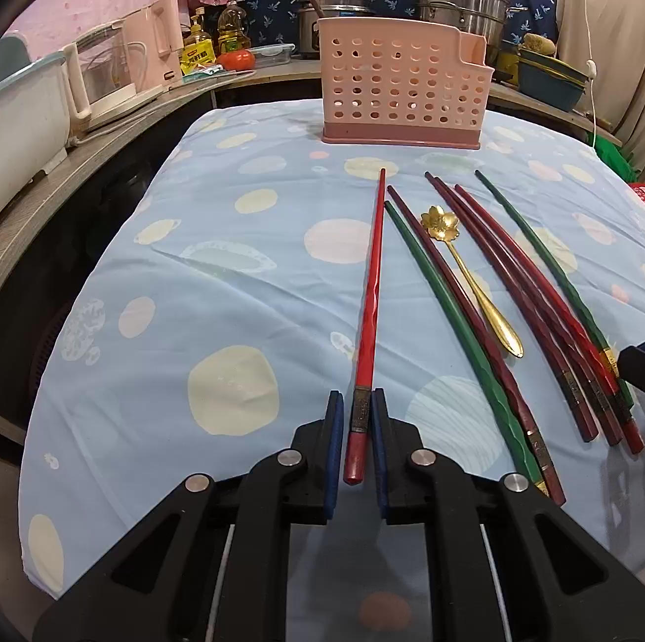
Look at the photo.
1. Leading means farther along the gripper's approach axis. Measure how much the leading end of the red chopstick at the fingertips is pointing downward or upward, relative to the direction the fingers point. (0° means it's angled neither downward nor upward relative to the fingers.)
upward by 38 degrees
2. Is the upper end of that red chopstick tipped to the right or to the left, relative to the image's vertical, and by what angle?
to the right by 6 degrees
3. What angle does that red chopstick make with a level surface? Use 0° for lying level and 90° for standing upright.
1 degree
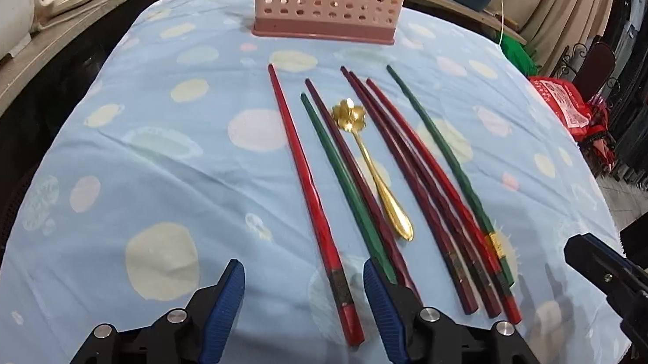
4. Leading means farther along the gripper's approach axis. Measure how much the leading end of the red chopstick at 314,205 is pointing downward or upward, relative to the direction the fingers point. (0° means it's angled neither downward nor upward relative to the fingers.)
upward by 41 degrees
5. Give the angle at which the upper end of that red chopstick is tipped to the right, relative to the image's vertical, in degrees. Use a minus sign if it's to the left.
-17
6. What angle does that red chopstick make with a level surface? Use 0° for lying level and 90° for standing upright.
1 degree
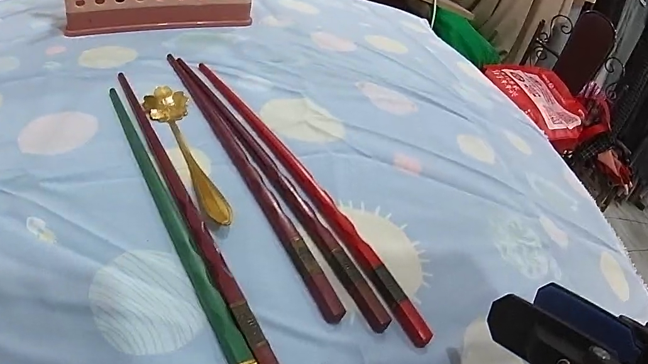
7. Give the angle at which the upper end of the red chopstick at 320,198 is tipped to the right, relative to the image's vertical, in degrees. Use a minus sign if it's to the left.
-39
